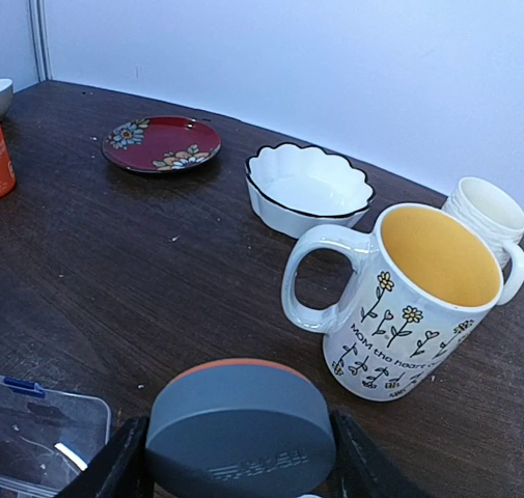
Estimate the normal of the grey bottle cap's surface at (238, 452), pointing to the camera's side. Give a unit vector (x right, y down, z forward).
[0.10, 0.27, -0.96]

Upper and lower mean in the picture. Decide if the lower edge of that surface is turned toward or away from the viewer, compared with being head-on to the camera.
away

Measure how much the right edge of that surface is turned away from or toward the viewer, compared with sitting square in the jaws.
away by 2°

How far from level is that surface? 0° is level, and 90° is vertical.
62°

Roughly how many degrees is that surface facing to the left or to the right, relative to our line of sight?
right by 3°

